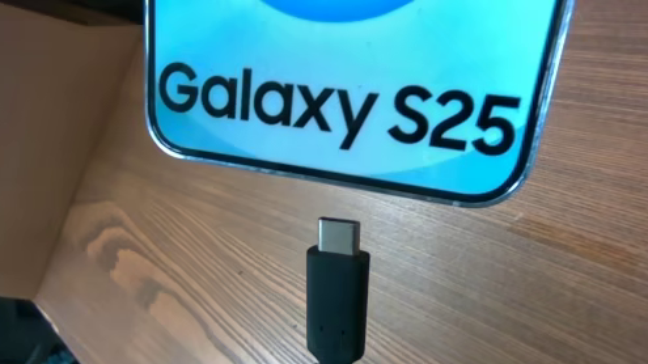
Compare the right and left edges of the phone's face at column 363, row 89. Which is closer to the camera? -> the right edge
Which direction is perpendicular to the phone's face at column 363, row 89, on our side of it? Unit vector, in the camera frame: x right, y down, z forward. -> [-0.31, 0.07, -0.95]
